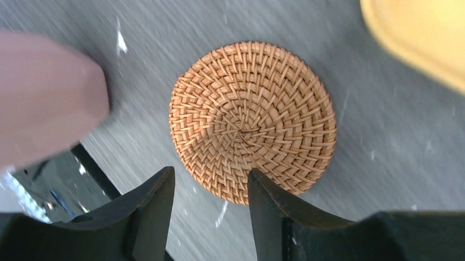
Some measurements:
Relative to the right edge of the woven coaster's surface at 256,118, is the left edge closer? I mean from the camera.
no
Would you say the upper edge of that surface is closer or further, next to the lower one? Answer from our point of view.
closer
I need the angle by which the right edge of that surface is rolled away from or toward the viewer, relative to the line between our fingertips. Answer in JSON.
{"direction": "toward", "degrees": 24}
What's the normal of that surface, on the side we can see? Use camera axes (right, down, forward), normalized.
[-0.34, 0.21, -0.92]
